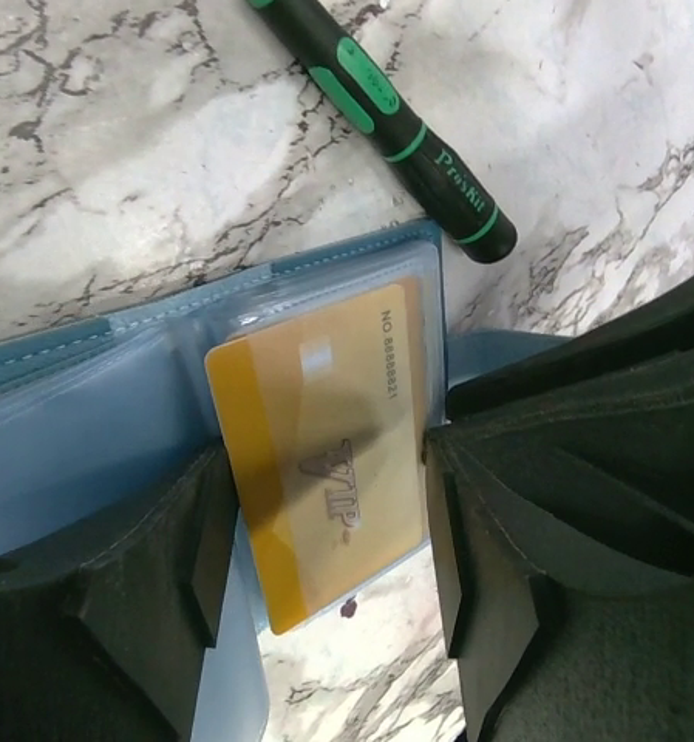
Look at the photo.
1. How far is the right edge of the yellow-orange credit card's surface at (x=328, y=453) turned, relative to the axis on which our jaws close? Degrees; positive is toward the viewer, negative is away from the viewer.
-36
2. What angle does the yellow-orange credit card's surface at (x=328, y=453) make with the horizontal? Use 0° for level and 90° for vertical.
4°.
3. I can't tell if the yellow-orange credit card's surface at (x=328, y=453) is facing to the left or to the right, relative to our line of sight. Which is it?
Right.
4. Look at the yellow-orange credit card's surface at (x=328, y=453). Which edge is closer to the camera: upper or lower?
Upper.
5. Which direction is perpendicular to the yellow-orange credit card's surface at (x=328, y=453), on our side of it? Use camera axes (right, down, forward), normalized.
x=0.57, y=0.29, z=-0.77
